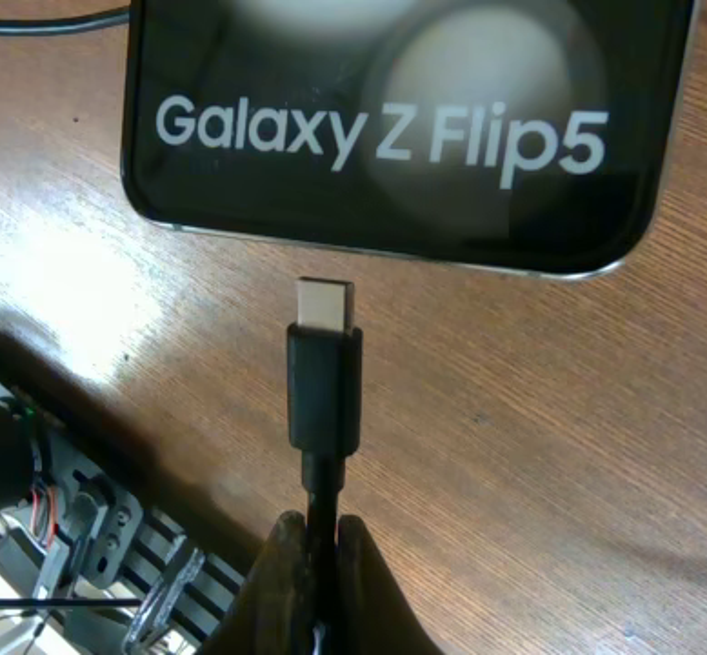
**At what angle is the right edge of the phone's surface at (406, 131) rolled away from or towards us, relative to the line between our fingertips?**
towards us by 19 degrees

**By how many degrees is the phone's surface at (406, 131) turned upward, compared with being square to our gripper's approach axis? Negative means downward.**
18

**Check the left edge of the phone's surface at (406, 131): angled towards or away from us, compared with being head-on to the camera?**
away from us

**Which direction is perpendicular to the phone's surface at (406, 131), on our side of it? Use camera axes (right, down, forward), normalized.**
(-0.30, 0.11, -0.95)

